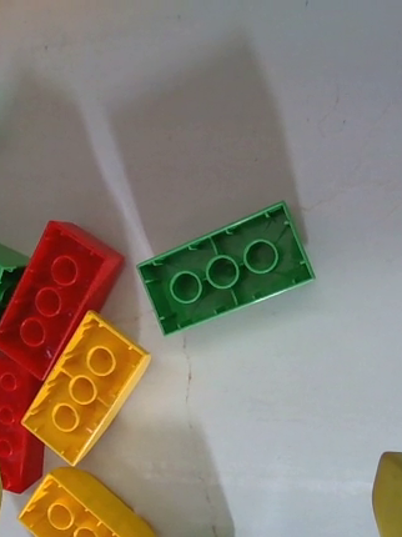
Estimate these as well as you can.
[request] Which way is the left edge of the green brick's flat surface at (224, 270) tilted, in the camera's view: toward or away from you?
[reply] away
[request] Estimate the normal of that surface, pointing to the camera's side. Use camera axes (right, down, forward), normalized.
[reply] [-0.30, -0.06, -0.95]
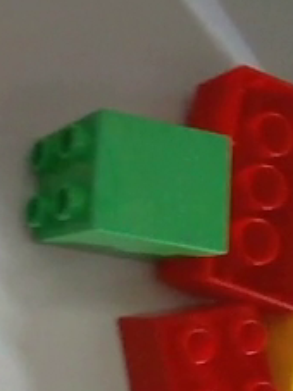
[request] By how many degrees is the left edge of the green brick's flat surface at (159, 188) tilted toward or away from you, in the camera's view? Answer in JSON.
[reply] {"direction": "toward", "degrees": 36}
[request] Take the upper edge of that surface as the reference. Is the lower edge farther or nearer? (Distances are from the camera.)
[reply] nearer
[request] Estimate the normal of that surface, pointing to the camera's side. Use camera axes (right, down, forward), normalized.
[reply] [0.57, -0.17, -0.80]
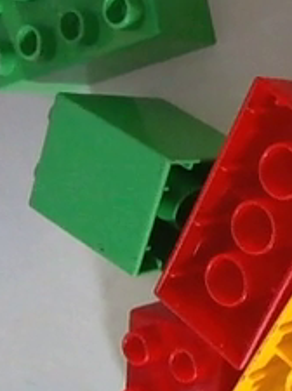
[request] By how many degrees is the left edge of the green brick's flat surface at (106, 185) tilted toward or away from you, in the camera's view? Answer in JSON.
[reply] {"direction": "away", "degrees": 50}
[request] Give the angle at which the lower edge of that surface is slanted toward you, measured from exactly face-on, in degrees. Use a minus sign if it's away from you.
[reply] -7
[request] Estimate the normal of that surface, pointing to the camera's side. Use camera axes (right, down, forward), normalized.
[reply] [-0.73, 0.08, -0.68]
